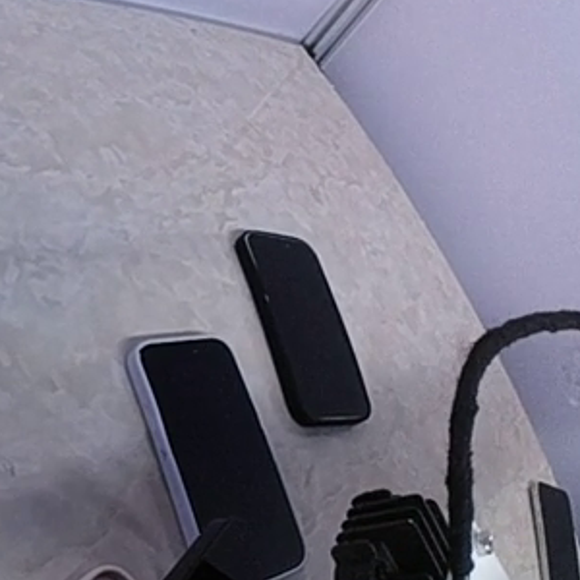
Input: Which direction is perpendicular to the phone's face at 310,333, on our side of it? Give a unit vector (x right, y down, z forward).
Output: [0.62, -0.52, -0.59]
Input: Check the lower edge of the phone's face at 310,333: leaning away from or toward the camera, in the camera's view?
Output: Toward
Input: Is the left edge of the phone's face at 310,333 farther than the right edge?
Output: No
